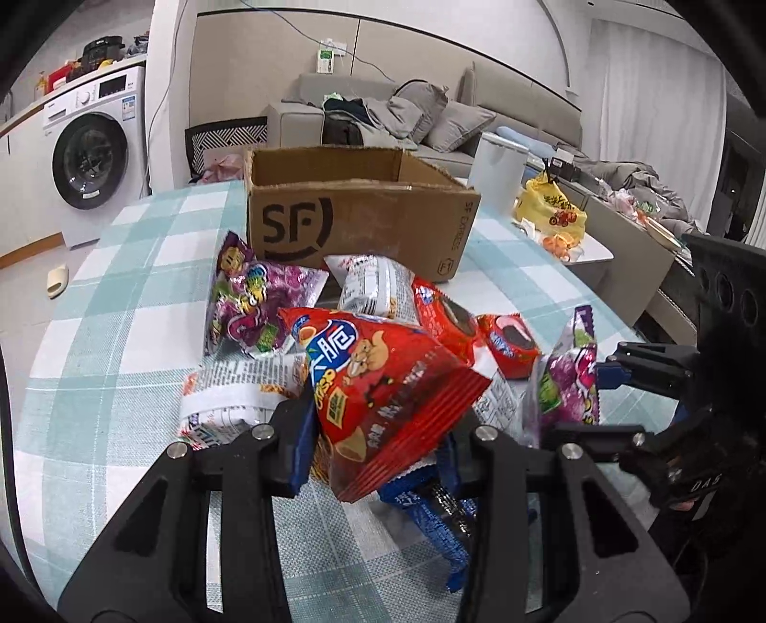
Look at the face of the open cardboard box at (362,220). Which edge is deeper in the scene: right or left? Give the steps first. Normal (right, down, forward): x=0.35, y=0.67, z=-0.65
Result: the right edge
